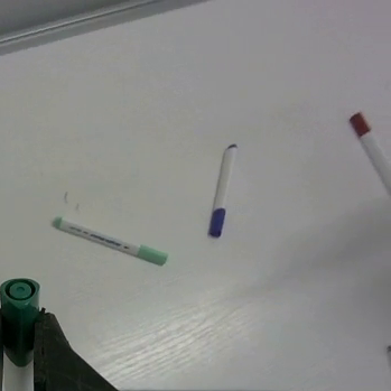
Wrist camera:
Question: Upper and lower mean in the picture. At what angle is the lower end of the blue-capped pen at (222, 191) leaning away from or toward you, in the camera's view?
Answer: Toward me by 39°.

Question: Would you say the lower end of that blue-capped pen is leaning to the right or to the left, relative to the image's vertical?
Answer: To the left.

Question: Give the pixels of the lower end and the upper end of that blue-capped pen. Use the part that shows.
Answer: (214, 237) and (230, 144)

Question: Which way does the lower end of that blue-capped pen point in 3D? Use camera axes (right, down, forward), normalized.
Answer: x=-0.14, y=0.78, z=-0.61

